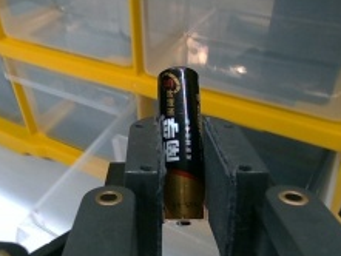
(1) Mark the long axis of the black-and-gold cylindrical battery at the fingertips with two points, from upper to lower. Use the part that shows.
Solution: (176, 67) and (187, 218)
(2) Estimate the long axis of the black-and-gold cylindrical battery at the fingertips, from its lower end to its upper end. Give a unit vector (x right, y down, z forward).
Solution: x=-0.07, y=-0.99, z=0.16
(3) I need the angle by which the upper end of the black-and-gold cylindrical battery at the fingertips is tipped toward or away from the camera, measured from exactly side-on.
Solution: 7° away
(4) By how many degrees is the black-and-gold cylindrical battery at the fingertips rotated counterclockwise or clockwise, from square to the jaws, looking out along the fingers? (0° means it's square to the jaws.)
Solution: 4° counterclockwise
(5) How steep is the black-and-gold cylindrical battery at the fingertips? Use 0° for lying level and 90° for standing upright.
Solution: 40°
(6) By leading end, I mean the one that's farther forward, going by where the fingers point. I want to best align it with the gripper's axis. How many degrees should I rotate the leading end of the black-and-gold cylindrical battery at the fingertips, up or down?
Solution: turn it 62° down
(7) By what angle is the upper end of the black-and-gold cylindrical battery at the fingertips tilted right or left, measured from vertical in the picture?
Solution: 4° left
